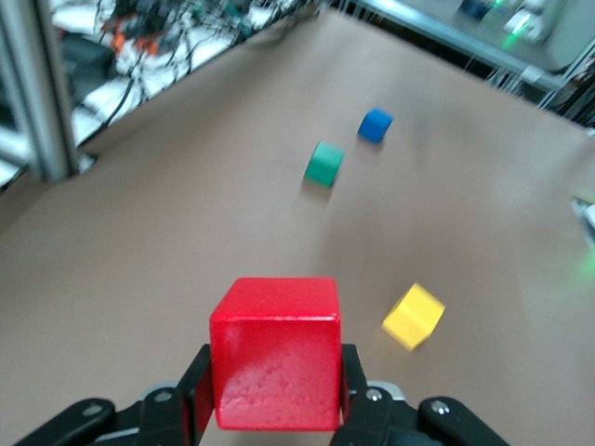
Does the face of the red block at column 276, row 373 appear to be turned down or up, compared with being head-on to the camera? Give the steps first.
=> Normal (right, down, forward): (-0.03, 0.07, -1.00)
Result: down
